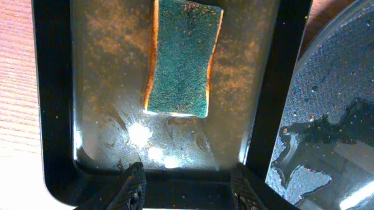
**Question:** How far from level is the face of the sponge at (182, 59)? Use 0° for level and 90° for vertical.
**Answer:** 3 deg

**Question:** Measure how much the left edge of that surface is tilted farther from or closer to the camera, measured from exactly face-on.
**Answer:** closer by 1 deg

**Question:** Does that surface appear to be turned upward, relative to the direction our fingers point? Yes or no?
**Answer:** yes

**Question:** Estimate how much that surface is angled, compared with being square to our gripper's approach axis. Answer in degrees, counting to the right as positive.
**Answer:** 3

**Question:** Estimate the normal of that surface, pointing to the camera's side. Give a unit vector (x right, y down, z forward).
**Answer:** [0.04, 0.27, -0.96]

